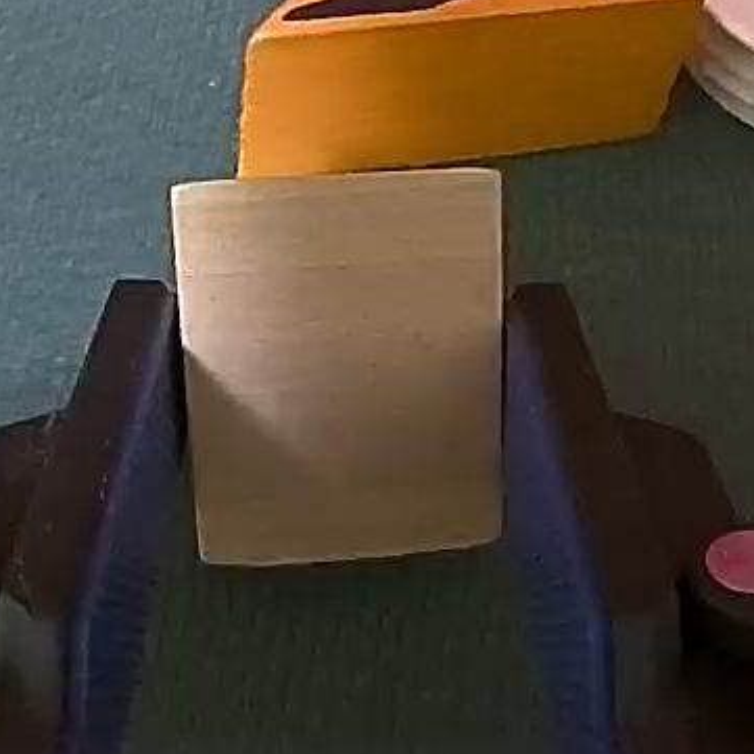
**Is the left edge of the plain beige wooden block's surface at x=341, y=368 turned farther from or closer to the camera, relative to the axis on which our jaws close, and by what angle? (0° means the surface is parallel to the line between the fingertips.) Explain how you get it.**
Normal (right, down, forward): x=0.07, y=0.37, z=-0.93
Line between the fingertips: x=1.00, y=0.00, z=0.04
Result: Closer by 2°

